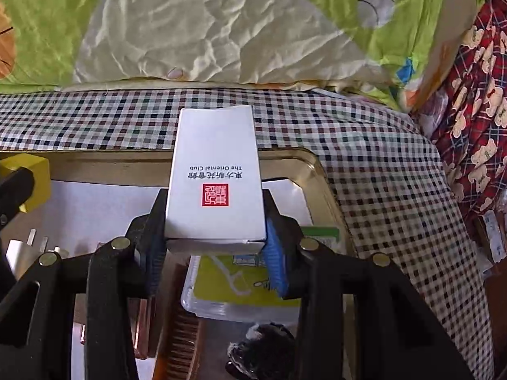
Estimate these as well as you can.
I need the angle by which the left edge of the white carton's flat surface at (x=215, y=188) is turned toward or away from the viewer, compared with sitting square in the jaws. 0 deg
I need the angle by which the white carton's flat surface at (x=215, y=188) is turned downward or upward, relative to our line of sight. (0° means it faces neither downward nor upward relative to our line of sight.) 26 deg up
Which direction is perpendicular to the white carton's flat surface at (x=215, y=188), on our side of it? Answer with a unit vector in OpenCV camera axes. (0.15, -0.44, -0.89)
